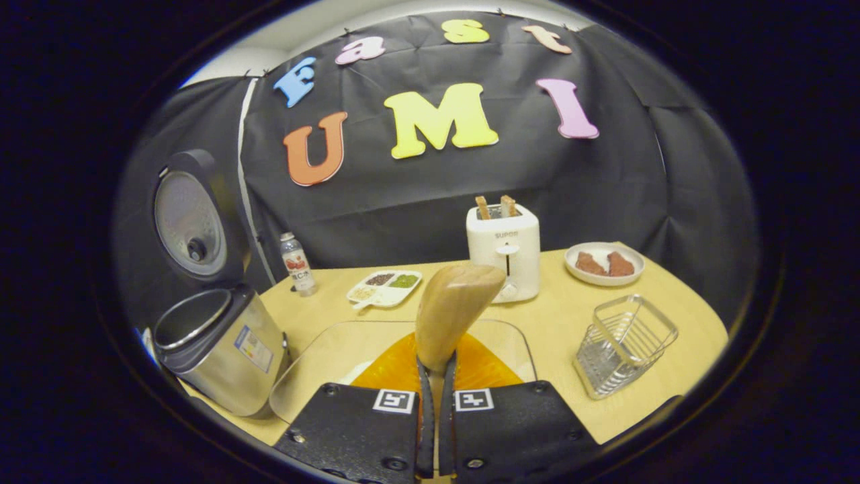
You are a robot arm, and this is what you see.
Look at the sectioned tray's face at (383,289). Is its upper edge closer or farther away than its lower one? Farther away.
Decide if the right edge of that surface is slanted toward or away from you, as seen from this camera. Toward.
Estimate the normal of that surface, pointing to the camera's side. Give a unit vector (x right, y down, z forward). x=-0.16, y=-0.94, z=-0.30
